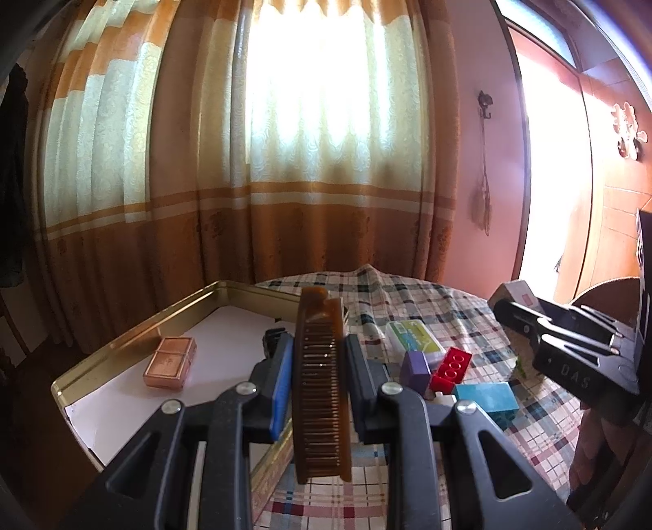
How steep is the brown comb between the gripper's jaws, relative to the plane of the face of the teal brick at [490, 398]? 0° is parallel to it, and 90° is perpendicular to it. 26°
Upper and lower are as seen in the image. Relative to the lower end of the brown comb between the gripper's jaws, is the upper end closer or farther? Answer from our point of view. farther
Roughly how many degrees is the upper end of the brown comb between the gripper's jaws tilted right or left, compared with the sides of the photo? 0°
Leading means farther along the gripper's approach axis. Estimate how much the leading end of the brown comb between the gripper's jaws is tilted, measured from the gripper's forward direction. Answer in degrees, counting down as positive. -32
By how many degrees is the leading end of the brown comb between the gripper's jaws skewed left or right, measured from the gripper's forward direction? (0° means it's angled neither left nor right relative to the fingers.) 0°
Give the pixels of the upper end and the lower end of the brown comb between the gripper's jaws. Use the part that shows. [319, 285] and [320, 483]
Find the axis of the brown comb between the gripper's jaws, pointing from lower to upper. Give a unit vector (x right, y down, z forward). (-0.03, -0.70, 0.72)
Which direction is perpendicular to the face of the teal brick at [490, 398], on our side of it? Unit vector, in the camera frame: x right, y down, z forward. (0.02, -0.95, -0.31)
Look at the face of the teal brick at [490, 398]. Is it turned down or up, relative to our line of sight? up
